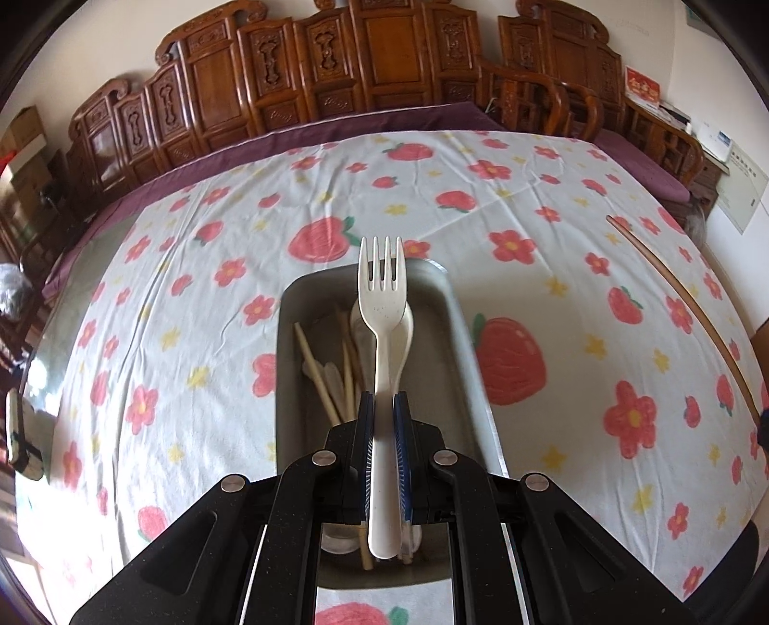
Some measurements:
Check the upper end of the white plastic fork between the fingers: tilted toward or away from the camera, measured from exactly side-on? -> Away
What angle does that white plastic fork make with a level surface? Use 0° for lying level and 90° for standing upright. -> 5 degrees
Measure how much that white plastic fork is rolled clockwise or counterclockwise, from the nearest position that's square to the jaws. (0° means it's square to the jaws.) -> 1 degree counterclockwise
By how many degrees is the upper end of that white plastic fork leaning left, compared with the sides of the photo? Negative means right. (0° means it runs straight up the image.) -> 0
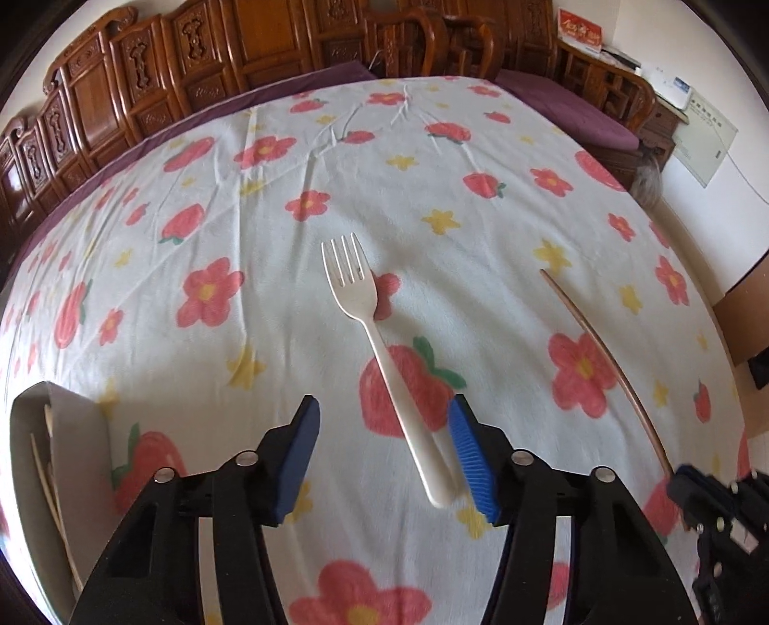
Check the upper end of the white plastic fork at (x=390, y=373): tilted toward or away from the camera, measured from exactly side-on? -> Away
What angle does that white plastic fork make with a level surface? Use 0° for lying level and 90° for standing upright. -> 0 degrees
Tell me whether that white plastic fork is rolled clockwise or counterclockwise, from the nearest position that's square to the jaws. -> Counterclockwise
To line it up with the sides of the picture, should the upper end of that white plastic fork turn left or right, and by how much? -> Turn it 24 degrees right
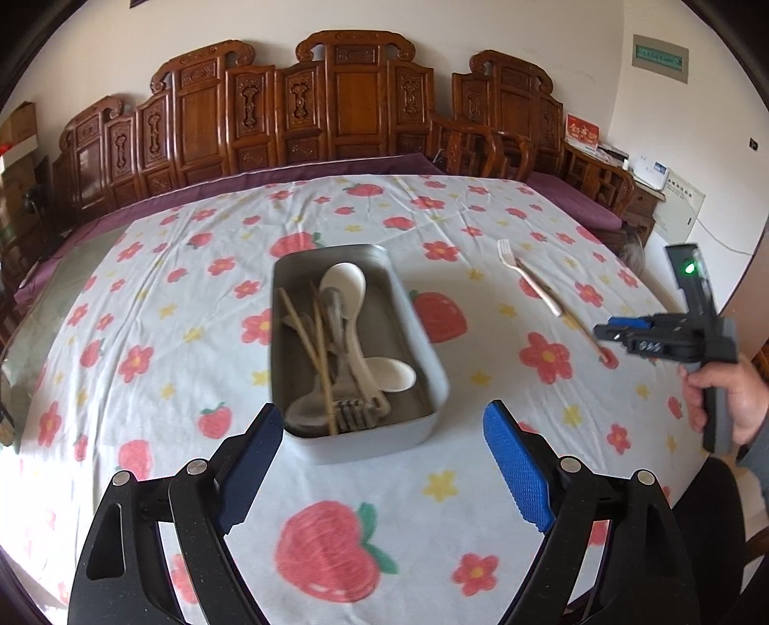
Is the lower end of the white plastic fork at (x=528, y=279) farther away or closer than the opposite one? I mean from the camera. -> Closer
